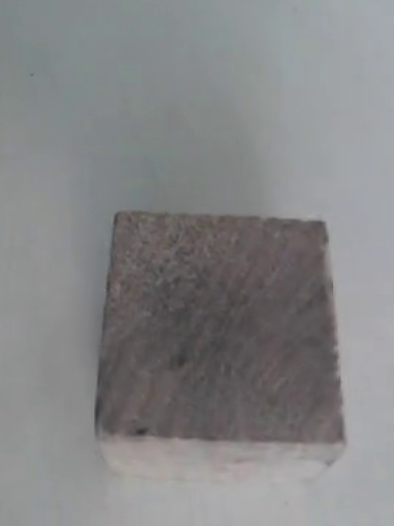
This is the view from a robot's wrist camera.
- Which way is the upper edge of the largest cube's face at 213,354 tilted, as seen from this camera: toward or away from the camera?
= away from the camera
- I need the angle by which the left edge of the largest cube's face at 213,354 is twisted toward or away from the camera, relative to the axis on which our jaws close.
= away from the camera by 4°
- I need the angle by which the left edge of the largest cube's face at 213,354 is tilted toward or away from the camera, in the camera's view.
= away from the camera by 1°
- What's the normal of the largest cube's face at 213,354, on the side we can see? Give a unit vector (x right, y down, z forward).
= x=-0.03, y=-0.40, z=-0.92
